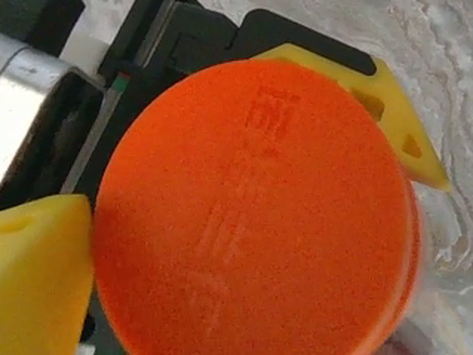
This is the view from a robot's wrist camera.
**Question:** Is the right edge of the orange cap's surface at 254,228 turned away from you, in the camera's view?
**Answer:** no

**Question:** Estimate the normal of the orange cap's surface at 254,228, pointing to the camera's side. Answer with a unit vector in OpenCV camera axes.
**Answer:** x=-0.23, y=-0.14, z=-0.96

